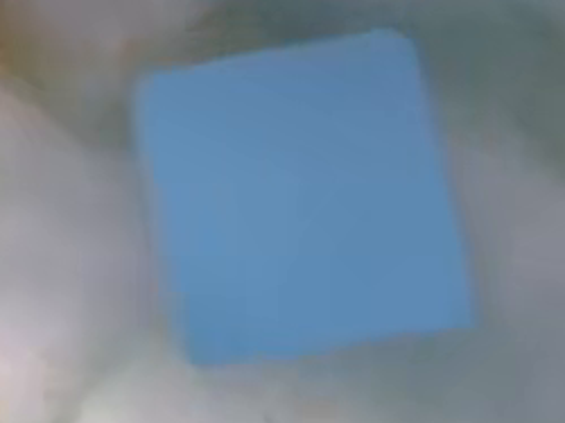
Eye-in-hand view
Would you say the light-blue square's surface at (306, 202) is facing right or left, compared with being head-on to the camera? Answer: right
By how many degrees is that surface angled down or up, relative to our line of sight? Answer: up by 2°
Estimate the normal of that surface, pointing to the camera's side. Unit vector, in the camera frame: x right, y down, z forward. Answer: (0.15, -0.04, -0.99)
